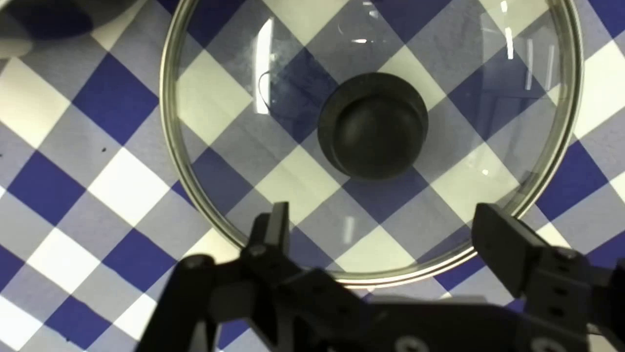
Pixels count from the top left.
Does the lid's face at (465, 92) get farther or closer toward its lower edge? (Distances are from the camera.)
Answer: Farther.
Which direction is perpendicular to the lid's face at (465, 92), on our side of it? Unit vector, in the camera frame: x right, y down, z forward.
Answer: [-0.03, 0.37, -0.93]
